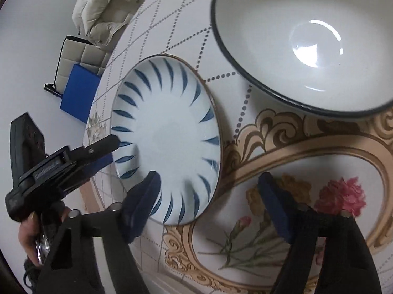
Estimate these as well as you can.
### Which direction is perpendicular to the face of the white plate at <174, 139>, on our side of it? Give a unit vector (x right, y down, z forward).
x=-0.59, y=0.14, z=-0.79

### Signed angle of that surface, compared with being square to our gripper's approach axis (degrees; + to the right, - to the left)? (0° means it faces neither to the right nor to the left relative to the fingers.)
-33

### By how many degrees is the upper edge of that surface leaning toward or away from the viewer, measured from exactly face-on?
Toward the viewer by 8 degrees

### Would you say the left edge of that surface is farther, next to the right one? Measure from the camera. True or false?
True

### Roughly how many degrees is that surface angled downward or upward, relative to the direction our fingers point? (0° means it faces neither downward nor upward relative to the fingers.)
Upward by 11 degrees

